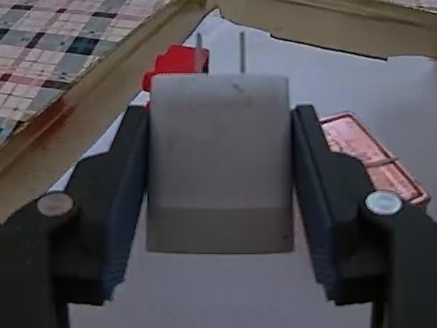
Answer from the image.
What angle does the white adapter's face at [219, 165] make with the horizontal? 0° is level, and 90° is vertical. 38°
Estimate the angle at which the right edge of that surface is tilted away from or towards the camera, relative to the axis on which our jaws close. towards by 2°
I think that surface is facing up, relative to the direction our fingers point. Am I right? yes
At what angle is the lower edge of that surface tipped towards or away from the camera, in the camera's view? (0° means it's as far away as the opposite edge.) towards by 6°
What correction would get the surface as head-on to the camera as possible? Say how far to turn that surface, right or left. turn it right by 1°
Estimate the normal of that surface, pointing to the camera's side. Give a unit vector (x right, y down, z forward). x=-0.03, y=-0.11, z=-0.99
